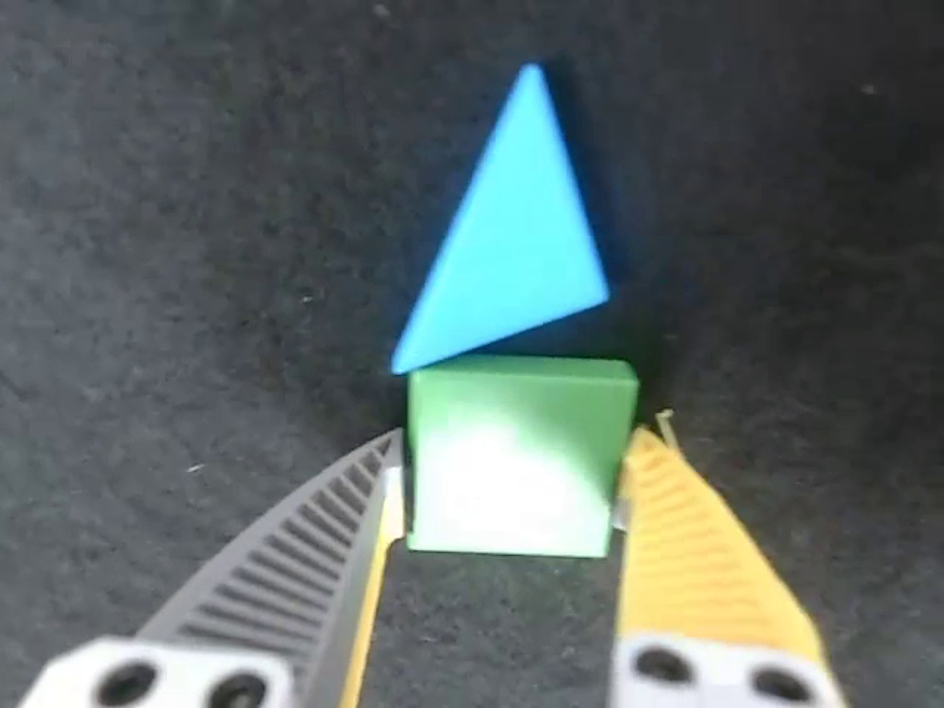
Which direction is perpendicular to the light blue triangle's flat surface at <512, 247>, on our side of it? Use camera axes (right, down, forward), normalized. x=-0.02, y=0.43, z=-0.90
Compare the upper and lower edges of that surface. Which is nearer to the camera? upper
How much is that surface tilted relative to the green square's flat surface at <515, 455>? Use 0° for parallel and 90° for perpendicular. 5°
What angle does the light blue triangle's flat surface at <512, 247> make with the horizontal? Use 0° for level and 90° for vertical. 2°
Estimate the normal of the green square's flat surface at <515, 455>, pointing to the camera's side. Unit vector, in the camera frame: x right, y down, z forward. x=0.04, y=0.38, z=-0.92
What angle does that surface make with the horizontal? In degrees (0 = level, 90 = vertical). 5°
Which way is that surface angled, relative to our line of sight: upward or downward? down
